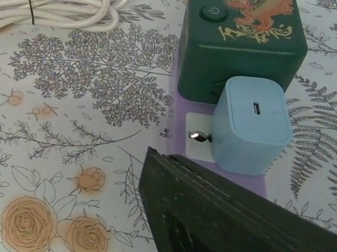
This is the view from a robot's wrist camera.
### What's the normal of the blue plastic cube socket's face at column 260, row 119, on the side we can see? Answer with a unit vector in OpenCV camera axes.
[0.14, -0.44, -0.89]

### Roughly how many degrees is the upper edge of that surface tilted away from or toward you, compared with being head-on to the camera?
Away by 29 degrees

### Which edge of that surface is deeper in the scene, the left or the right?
Right

